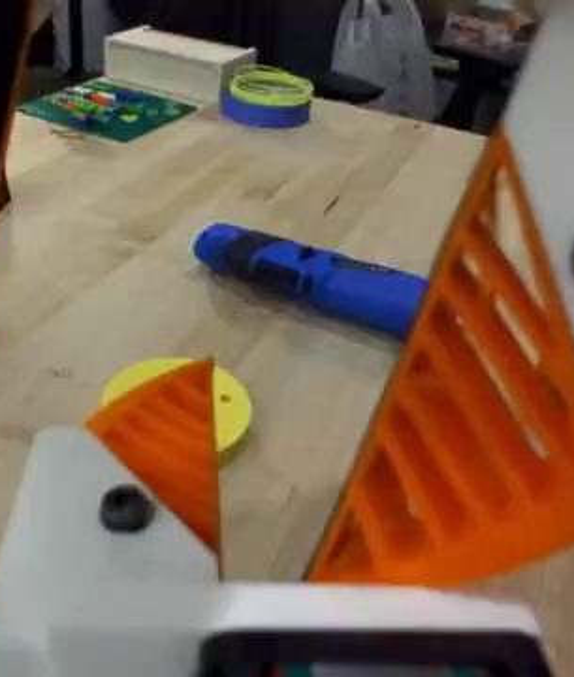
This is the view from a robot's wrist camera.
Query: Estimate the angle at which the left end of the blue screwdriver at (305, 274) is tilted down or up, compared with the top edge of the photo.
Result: up by 19°
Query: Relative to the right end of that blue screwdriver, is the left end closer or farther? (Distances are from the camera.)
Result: farther
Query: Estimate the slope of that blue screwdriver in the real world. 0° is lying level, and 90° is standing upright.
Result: 2°
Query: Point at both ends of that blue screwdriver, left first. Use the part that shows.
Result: (196, 238) and (417, 312)
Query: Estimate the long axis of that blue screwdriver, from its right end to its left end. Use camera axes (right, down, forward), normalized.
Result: (-0.88, -0.34, 0.32)
